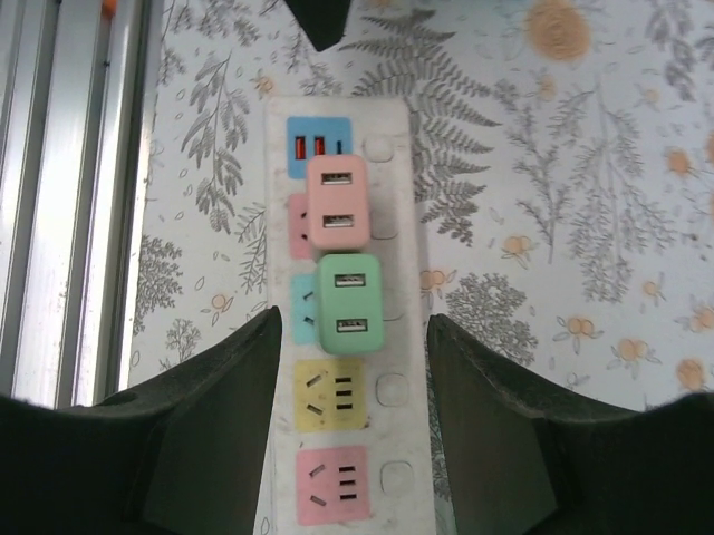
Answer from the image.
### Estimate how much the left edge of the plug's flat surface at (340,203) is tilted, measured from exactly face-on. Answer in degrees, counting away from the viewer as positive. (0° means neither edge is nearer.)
-3

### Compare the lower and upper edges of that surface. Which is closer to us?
Lower

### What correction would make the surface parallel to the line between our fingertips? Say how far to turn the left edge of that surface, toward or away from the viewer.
Turn it 5° away from the viewer

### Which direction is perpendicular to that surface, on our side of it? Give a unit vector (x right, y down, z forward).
(0.08, -0.13, -0.99)

